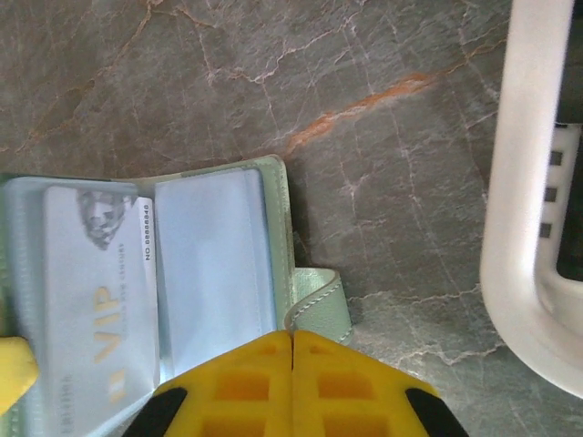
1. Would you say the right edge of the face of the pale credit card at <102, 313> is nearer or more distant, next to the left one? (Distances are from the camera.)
More distant
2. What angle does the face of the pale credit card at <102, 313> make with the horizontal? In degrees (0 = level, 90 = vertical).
82 deg
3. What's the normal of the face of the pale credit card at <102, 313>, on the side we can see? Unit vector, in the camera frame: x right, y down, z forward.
[0.92, -0.11, -0.38]
